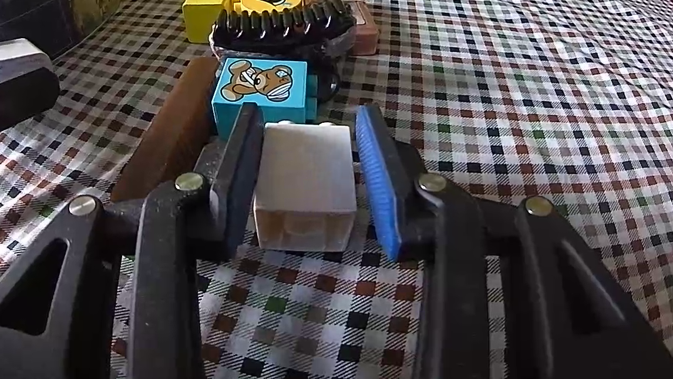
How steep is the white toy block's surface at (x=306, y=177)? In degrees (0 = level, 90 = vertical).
2 deg.
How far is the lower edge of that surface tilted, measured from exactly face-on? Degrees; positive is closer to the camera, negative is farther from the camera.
34
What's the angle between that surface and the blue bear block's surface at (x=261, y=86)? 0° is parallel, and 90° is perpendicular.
2 deg.
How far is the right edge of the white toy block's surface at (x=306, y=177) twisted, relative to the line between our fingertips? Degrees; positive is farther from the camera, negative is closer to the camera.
1
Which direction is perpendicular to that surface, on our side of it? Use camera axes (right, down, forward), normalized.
[0.07, -0.52, -0.85]
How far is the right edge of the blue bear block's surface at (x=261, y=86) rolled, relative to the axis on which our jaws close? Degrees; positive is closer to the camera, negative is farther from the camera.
-1
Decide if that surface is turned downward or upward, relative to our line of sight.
Up.
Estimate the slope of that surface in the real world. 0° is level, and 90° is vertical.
2 deg.
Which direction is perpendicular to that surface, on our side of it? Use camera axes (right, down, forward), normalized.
[0.07, -0.55, -0.83]
